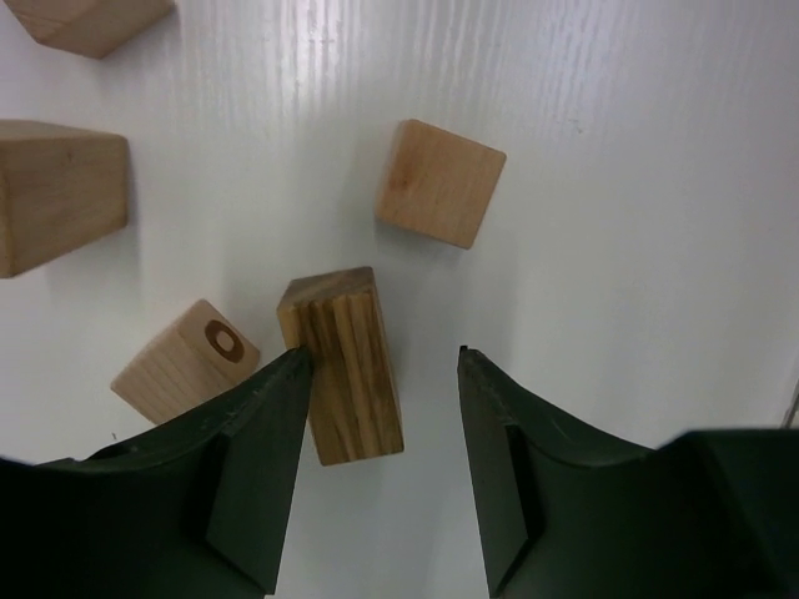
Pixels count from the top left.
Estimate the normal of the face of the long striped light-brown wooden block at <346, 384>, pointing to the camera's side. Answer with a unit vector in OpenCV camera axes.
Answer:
[0.04, 0.34, -0.94]
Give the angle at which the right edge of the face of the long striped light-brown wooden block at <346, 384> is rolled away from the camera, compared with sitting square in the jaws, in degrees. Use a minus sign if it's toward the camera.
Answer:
3
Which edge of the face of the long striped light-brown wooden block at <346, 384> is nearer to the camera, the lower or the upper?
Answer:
upper
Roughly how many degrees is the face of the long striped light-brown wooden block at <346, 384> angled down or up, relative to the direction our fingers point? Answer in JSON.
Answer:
{"direction": "up", "degrees": 30}
